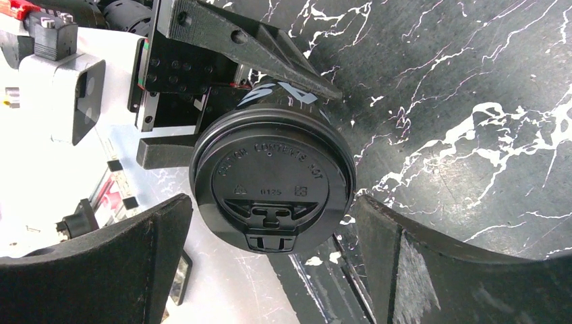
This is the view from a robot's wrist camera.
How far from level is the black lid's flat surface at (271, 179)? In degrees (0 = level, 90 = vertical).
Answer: 40 deg.
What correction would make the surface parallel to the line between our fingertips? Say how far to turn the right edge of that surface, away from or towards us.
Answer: Turn it 3 deg away from us.
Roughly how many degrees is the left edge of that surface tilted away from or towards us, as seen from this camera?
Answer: 6 deg away from us.
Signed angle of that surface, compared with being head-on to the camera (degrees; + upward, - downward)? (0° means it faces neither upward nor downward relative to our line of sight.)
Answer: -37
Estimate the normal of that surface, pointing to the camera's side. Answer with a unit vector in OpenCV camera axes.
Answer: x=-0.04, y=0.55, z=-0.83
